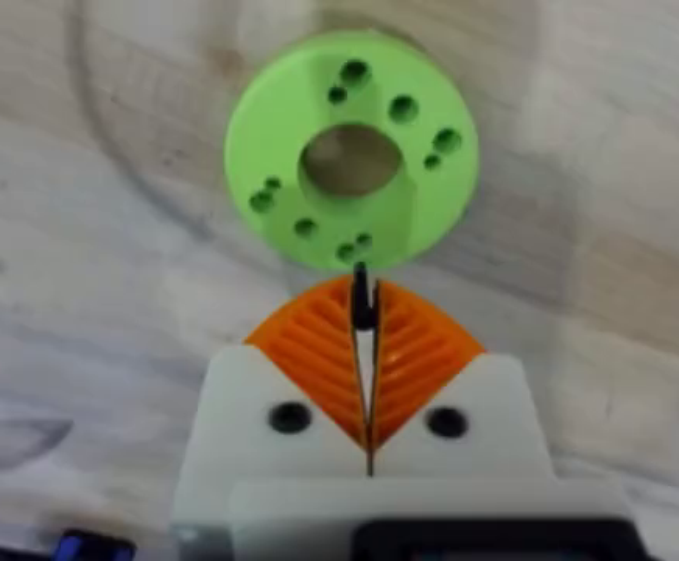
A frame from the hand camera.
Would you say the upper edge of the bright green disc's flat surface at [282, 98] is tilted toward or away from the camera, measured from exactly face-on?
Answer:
toward
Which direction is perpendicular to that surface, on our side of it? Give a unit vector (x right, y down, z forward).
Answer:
(-0.02, 0.60, -0.80)
